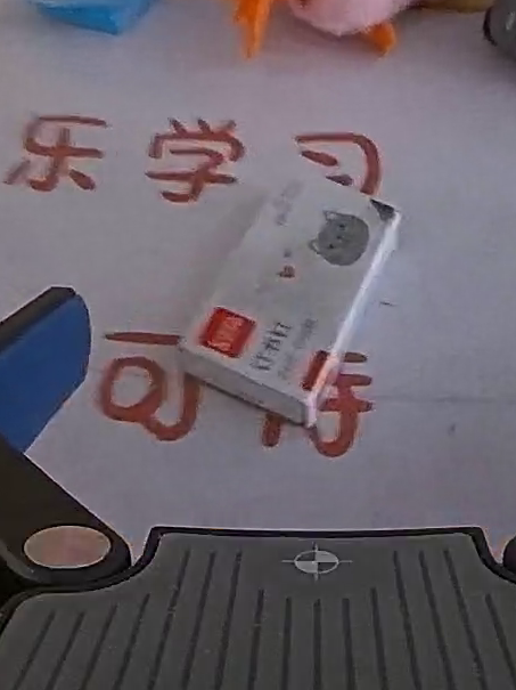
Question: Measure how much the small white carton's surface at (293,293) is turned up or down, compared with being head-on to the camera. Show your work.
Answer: Normal (right, down, forward): x=0.00, y=-0.42, z=-0.91
Result: Up by 28 degrees

